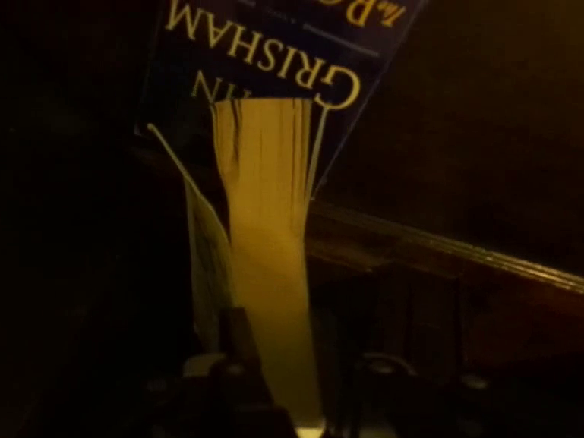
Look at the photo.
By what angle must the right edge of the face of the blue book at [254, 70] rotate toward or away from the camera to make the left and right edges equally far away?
turn it 12 degrees away from the camera
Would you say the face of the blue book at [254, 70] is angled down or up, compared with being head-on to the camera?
down
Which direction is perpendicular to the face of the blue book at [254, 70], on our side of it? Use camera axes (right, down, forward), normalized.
x=-0.15, y=0.62, z=-0.77
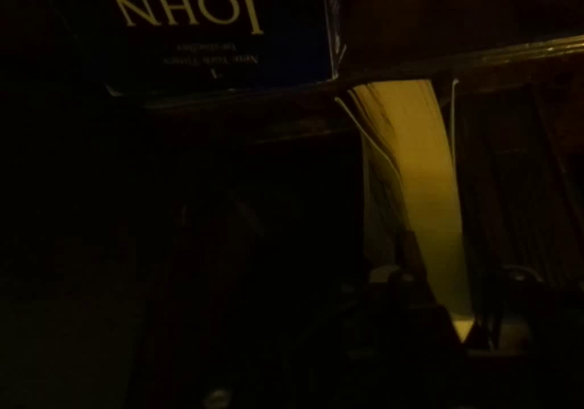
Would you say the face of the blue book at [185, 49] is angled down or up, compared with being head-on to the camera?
down
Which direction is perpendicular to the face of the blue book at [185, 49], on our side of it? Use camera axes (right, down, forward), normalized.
x=-0.05, y=0.84, z=-0.55
